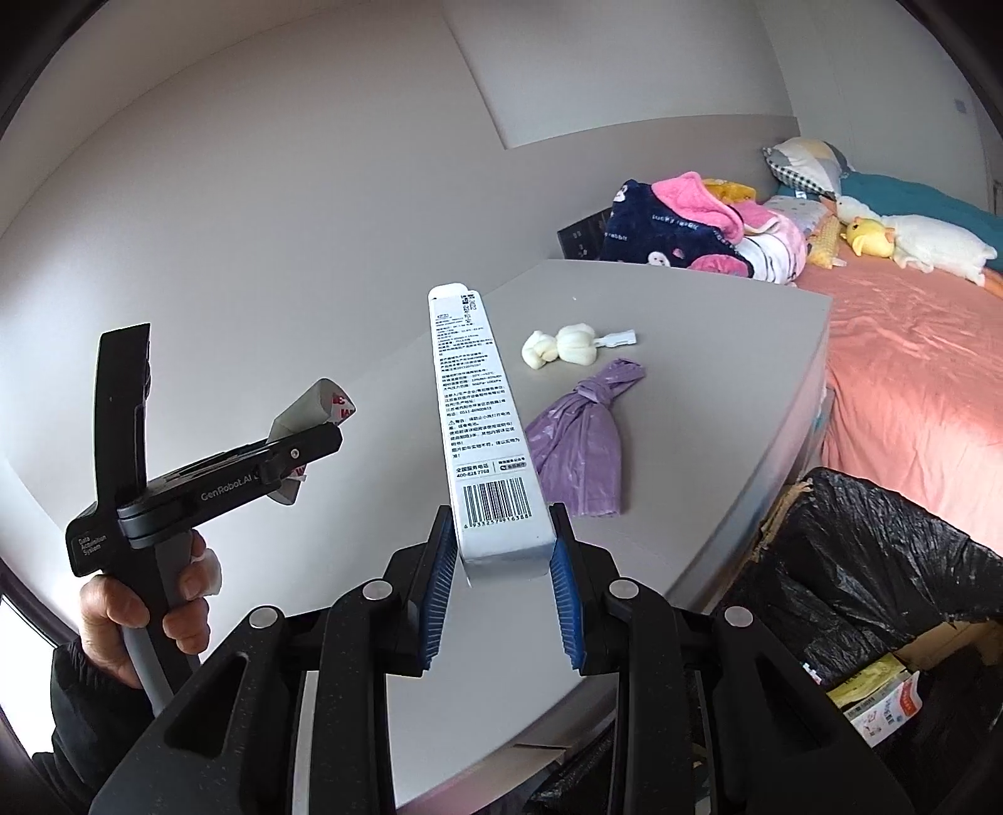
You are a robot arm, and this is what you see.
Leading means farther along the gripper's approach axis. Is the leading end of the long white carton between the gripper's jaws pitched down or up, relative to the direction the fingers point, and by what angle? Up by 32°
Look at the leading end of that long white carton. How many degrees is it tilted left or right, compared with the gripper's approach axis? Left by 11°
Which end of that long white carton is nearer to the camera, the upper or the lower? Lower
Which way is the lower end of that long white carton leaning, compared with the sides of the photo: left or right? Right
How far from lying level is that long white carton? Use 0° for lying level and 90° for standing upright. 10°
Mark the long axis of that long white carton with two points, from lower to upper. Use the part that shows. column 509, row 582 and column 458, row 281
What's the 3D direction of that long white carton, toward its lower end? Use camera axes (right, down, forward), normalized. x=0.16, y=0.69, z=-0.71
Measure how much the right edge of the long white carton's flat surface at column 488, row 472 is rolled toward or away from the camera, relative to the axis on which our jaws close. Toward by 6°
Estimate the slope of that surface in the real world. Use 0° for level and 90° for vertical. 18°
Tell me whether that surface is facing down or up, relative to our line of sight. Up
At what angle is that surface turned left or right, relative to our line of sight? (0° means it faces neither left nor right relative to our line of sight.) Left by 9°
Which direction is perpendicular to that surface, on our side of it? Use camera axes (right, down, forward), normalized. x=-0.10, y=-0.68, z=-0.72
